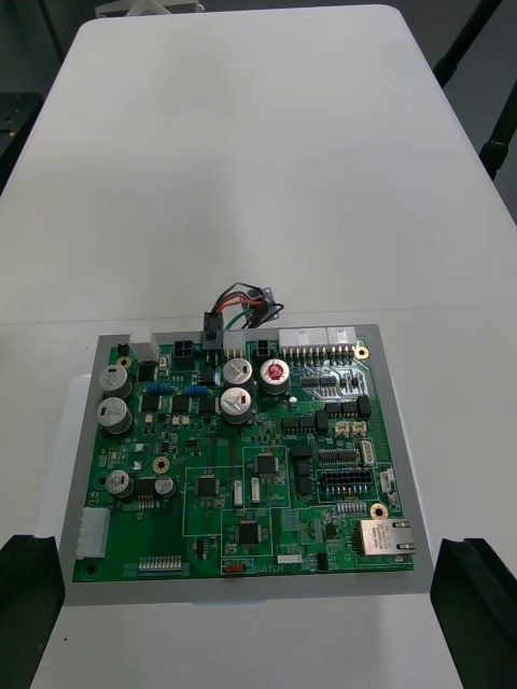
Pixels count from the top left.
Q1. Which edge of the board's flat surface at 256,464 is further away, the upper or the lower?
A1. The upper edge.

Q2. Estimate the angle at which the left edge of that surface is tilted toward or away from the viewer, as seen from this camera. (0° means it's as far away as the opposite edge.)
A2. Away from the viewer by 2 degrees.

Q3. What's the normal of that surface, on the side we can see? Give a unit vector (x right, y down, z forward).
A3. [-0.03, -0.53, -0.85]

